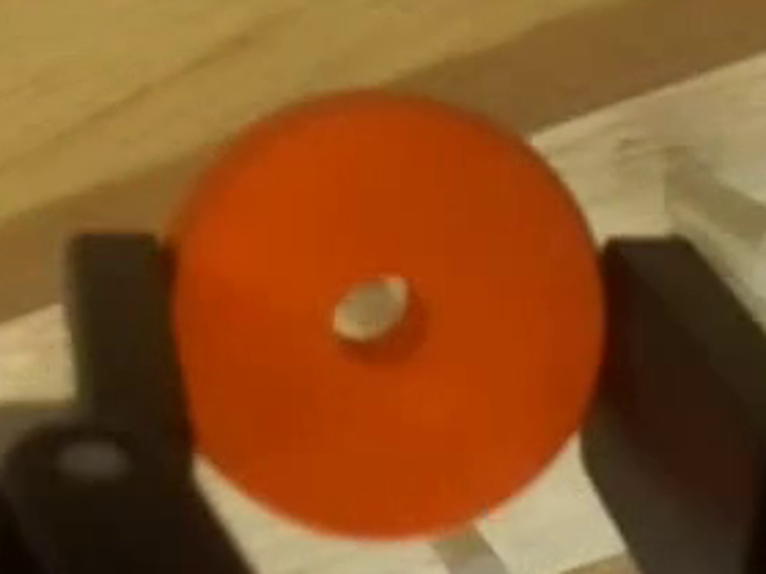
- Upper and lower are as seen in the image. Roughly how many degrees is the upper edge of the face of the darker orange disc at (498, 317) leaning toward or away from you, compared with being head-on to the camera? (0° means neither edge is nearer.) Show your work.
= Normal (right, down, forward): x=0.10, y=0.00, z=-0.99
Result: 1 deg toward
